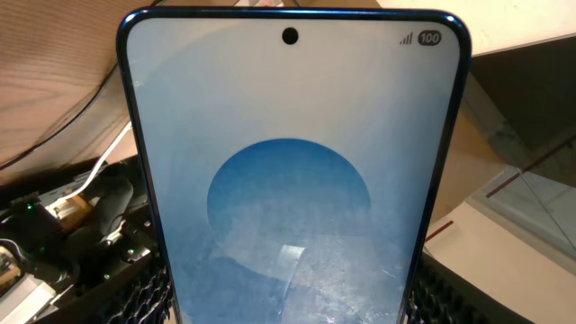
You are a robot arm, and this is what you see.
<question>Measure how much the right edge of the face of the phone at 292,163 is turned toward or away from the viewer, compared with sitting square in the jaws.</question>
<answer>Toward by 1 degree.</answer>
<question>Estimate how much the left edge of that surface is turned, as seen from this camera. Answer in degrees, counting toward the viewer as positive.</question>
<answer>-1</answer>
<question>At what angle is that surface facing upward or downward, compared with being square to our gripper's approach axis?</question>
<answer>Up by 5 degrees.</answer>
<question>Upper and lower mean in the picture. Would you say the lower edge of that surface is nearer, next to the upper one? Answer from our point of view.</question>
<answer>Nope.</answer>
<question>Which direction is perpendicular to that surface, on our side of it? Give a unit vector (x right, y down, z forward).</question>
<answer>x=-0.03, y=0.36, z=-0.93</answer>
